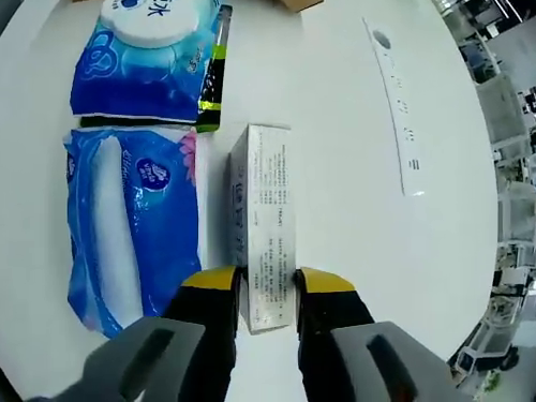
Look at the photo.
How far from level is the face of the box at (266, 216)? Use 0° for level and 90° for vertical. 1°
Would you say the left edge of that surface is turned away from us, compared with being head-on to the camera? Nope
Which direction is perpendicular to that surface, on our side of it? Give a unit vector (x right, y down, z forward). x=0.33, y=-0.04, z=-0.94
